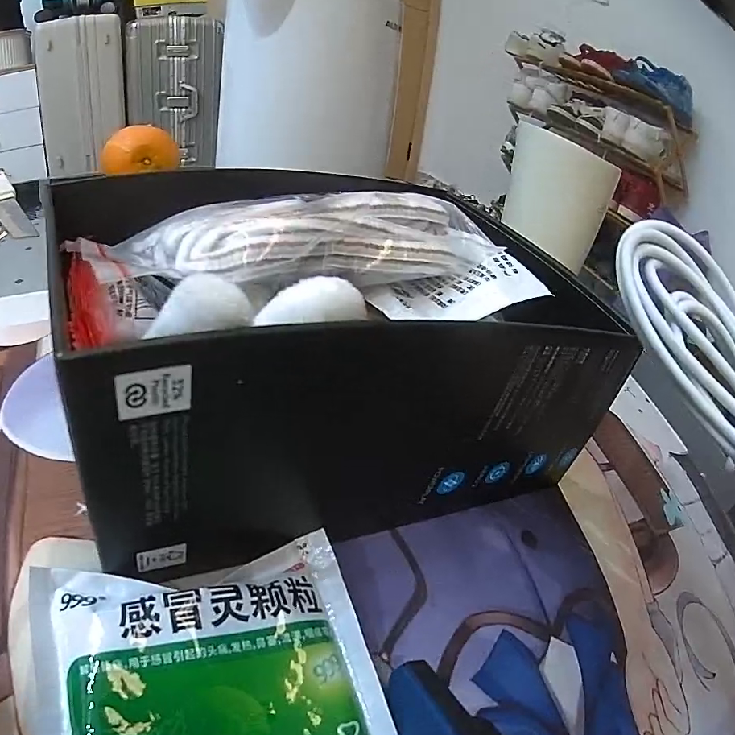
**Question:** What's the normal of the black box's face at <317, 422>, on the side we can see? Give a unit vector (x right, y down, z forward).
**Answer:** x=0.49, y=0.57, z=-0.65

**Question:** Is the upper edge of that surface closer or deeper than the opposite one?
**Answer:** closer

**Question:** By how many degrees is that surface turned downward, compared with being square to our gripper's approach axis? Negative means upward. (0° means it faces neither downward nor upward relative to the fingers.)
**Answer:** 37

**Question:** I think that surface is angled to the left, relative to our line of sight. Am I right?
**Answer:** nope

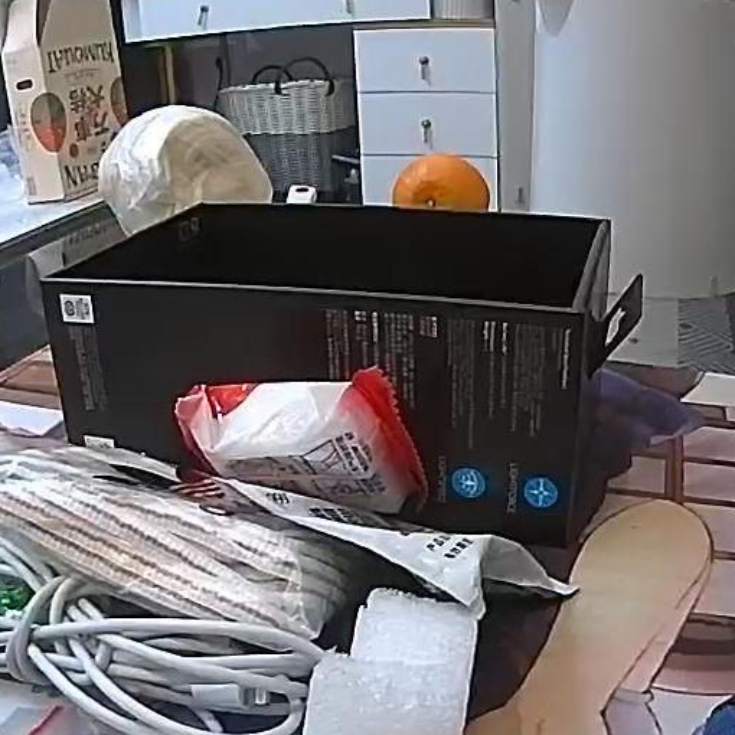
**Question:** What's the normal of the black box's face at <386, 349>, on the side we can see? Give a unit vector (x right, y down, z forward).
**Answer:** x=-0.31, y=0.36, z=-0.88

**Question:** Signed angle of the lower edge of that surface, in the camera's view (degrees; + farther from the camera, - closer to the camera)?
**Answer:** 21

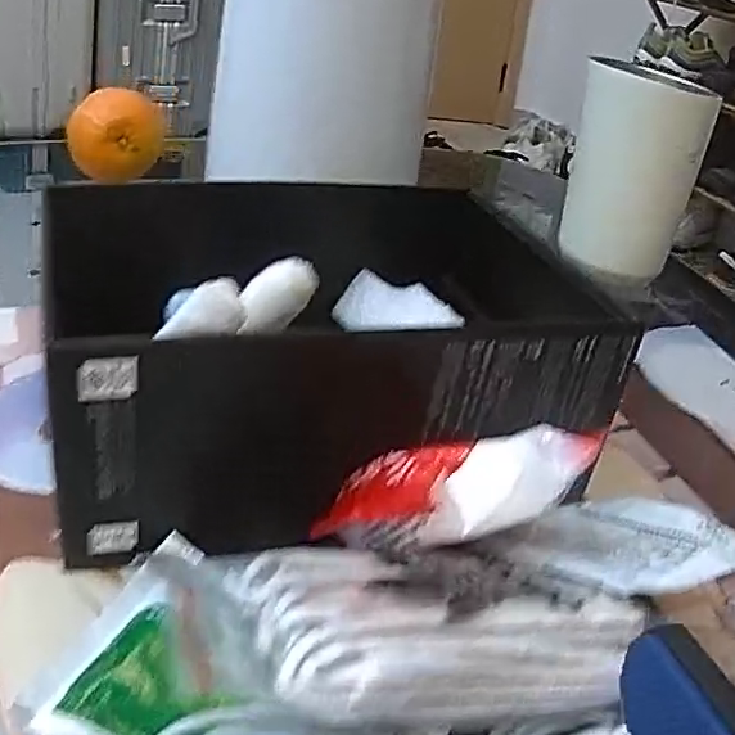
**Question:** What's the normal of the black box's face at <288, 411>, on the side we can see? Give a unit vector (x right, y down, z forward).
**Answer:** x=0.36, y=0.51, z=-0.78

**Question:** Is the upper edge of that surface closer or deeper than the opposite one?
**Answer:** closer

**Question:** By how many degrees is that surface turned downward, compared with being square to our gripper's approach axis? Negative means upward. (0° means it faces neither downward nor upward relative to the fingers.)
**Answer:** 19

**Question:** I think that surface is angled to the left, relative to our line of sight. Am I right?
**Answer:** nope

